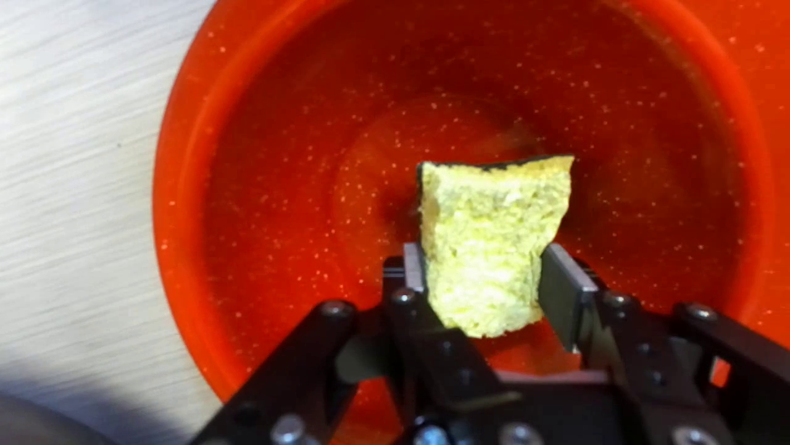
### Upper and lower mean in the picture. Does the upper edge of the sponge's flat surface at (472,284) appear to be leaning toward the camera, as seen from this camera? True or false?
True

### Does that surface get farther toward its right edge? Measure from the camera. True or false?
True

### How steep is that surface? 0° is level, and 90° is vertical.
10 degrees

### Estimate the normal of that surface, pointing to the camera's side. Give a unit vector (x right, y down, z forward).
(0.11, 0.31, -0.94)

